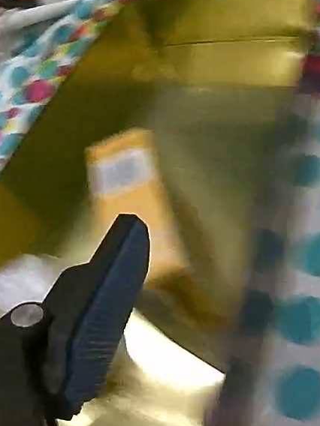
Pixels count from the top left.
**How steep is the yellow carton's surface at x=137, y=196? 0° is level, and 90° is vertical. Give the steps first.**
Normal (right, down, forward): (-0.39, -0.55, -0.74)
Up: (-0.36, -0.55, -0.75)
Result: 1 degree

